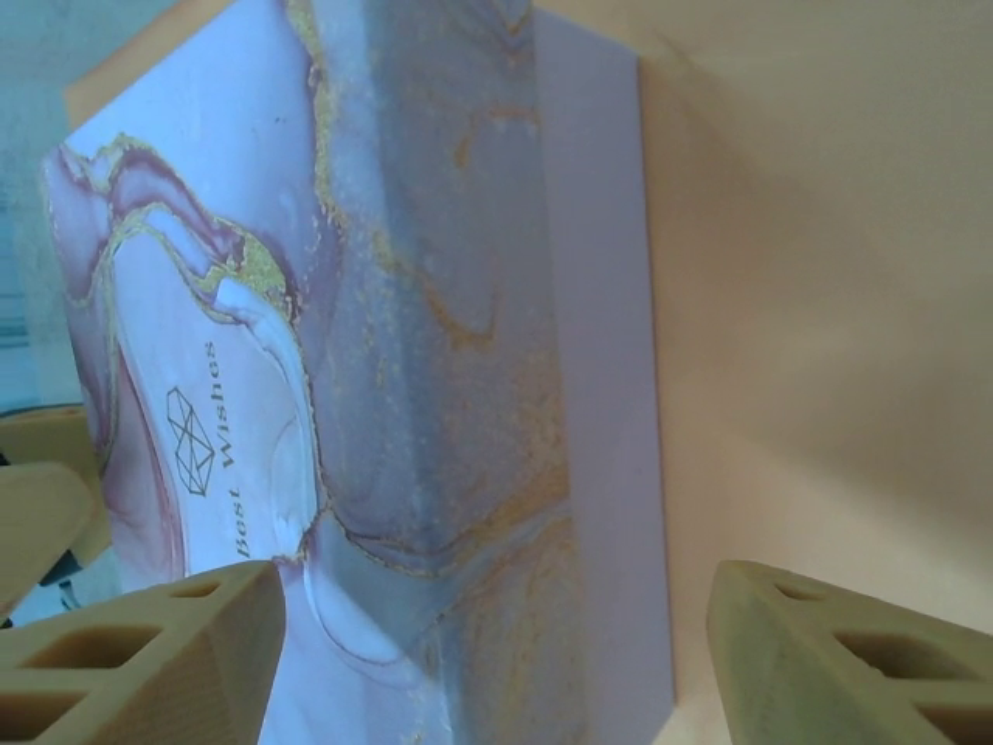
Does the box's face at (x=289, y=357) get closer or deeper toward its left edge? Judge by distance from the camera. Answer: Deeper.
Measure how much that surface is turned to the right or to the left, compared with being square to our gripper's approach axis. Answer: 41 degrees left.
